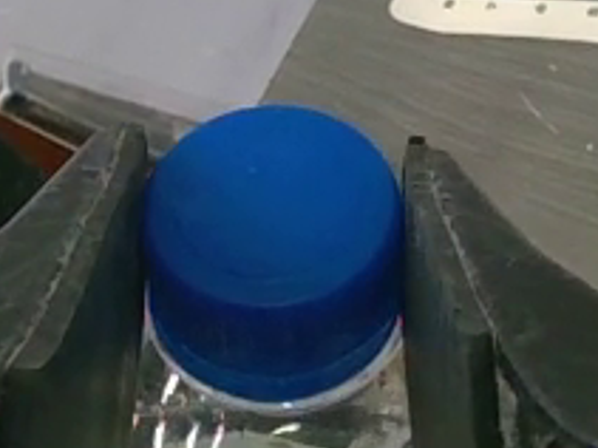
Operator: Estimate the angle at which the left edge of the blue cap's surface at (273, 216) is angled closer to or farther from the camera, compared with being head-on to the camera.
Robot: 6° farther from the camera.
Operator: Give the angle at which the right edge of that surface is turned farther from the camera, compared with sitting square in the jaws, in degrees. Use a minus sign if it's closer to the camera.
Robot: -4
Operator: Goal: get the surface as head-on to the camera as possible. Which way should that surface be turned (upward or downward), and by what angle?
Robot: Turn it 33° downward.
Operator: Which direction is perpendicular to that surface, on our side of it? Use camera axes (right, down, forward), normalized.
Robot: (-0.07, -0.53, -0.84)
